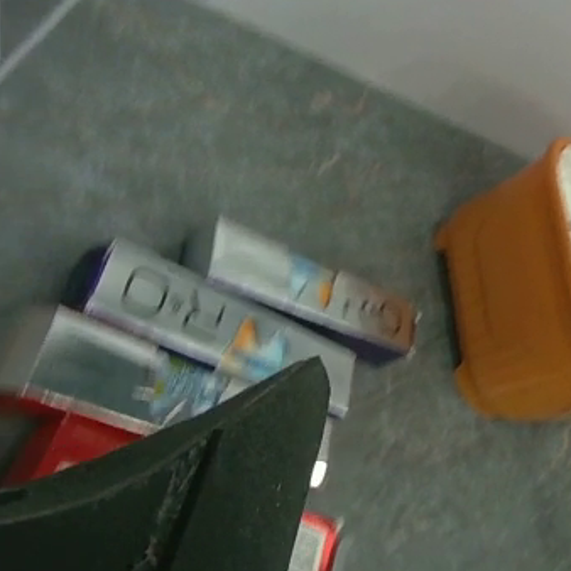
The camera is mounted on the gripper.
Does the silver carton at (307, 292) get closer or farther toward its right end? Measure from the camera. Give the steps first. Ends: right (414, 343); left (190, 236)
Axis, left to right (right, down, forward): x=0.78, y=0.39, z=0.49
Result: farther
